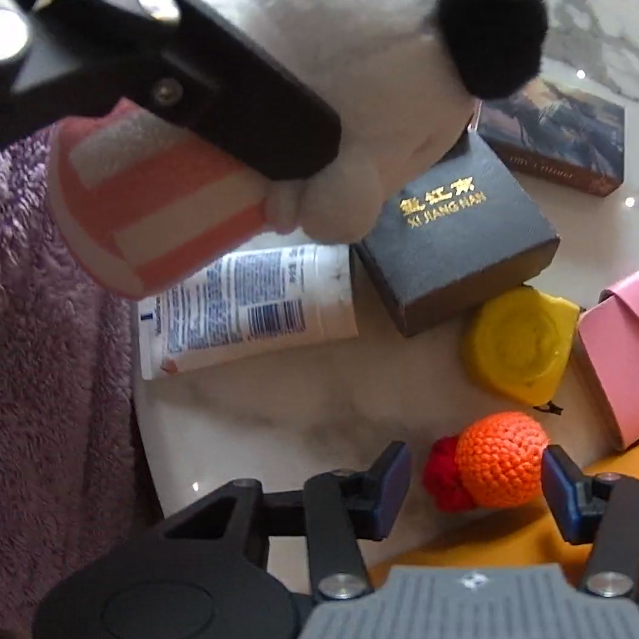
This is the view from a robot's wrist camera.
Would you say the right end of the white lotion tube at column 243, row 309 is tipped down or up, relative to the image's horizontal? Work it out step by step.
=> Ends: right column 355, row 278; left column 134, row 345
Result: up
